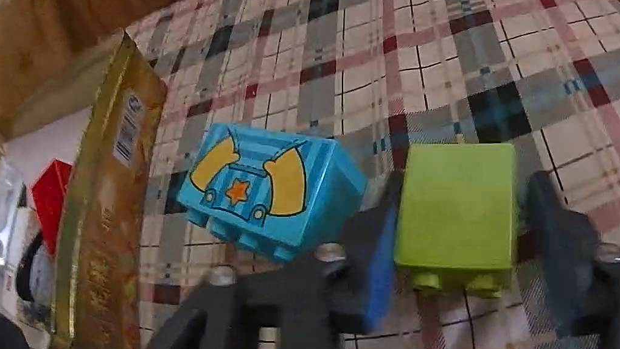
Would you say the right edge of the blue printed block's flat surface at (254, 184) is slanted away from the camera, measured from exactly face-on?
no
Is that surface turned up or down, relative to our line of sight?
up
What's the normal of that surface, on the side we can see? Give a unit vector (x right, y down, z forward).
[-0.44, -0.44, -0.78]
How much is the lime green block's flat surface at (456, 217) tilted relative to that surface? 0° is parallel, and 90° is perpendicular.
2 degrees
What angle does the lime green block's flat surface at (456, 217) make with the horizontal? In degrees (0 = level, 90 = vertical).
1 degree
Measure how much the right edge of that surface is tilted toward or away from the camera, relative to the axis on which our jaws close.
8 degrees toward
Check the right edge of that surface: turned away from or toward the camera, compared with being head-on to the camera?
toward
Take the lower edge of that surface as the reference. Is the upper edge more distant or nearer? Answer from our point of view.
more distant
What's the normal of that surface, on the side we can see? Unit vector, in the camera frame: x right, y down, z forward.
[-0.46, -0.42, -0.78]
